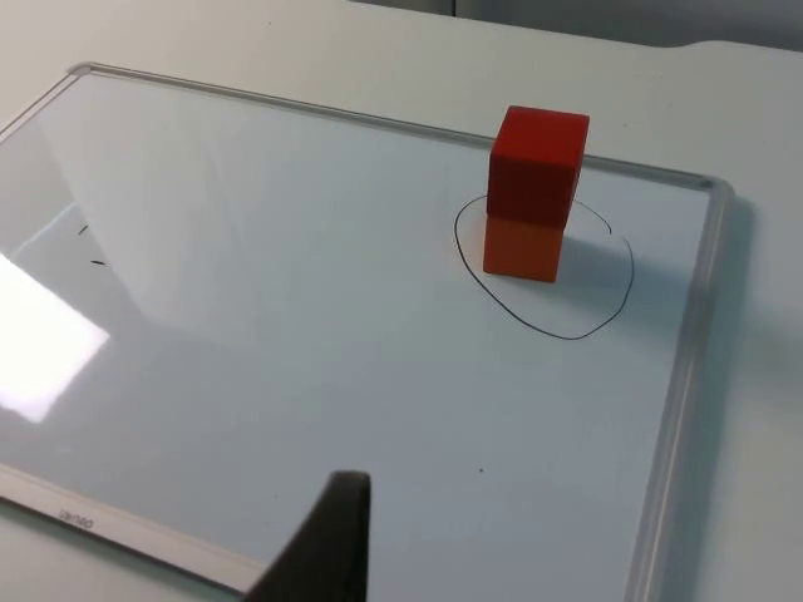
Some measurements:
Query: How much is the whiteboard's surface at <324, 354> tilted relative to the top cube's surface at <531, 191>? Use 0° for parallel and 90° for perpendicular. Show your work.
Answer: Normal (right, down, forward): x=-0.05, y=-0.68, z=-0.73
Other normal: x=-0.26, y=0.73, z=-0.63
Result: 89°.
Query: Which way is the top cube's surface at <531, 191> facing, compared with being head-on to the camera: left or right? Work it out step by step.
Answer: Normal (right, down, forward): x=-0.26, y=0.73, z=-0.63
Result: Left.
